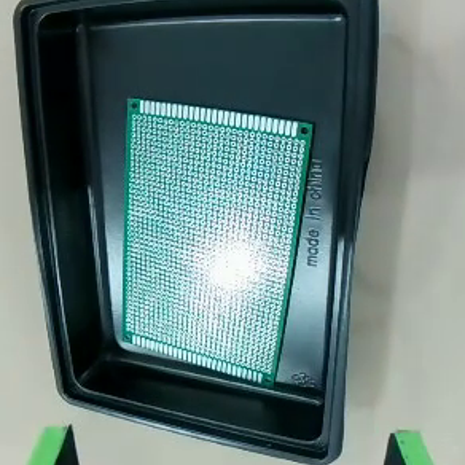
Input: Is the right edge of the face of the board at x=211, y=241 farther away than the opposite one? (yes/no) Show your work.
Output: Normal (right, down, forward): x=-0.34, y=0.31, z=-0.89
Result: no
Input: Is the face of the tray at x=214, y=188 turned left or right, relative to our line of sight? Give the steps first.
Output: Normal (right, down, forward): x=-0.34, y=0.31, z=-0.89
Result: left
